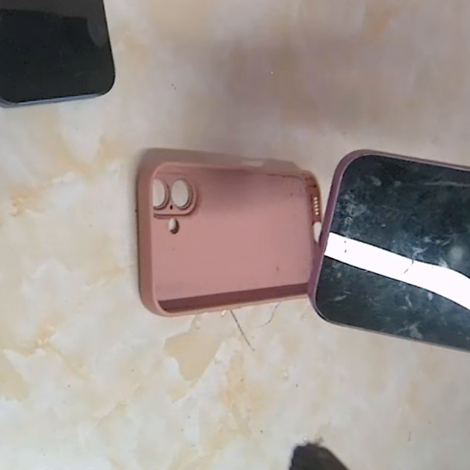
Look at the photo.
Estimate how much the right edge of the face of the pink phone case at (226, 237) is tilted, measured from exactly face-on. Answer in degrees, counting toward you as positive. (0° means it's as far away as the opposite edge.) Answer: -49
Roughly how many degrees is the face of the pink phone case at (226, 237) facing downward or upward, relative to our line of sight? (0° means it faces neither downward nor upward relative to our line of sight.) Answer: 4 degrees up
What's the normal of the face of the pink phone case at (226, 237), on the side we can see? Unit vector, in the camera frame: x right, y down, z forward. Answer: x=0.76, y=-0.05, z=-0.65
